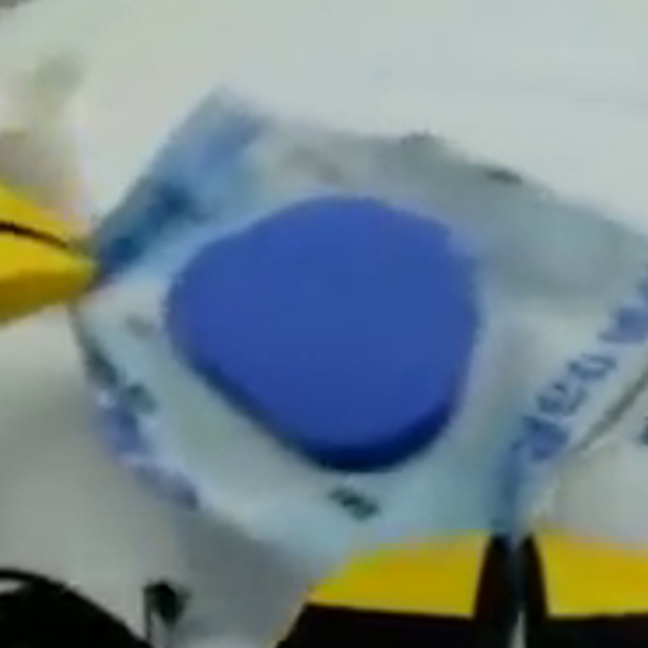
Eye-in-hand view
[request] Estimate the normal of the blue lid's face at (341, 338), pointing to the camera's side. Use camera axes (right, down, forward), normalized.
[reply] [-0.47, -0.57, -0.68]
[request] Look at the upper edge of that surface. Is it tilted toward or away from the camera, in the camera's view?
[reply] away
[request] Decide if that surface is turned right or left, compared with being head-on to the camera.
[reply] left
